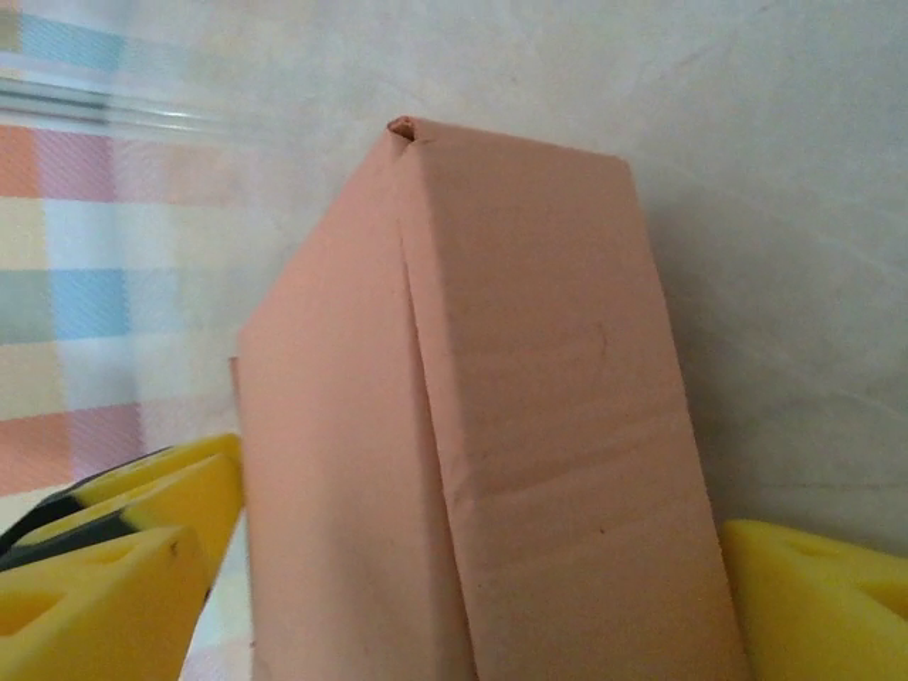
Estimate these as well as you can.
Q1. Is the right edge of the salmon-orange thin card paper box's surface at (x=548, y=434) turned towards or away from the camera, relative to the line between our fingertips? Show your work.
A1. Normal (right, down, forward): (0.41, -0.20, -0.89)
Line between the fingertips: (1.00, -0.01, 0.00)
Result: away from the camera

